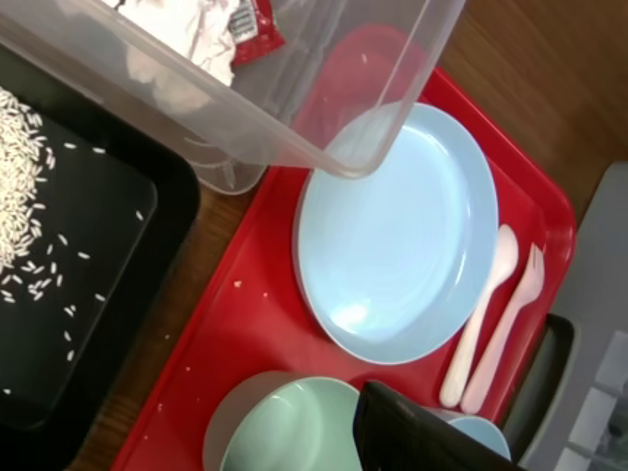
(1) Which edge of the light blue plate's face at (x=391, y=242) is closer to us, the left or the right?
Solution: The left edge.
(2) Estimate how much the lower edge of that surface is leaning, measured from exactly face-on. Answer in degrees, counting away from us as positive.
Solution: 8
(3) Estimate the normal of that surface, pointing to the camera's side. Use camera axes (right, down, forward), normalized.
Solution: x=0.61, y=0.08, z=-0.79
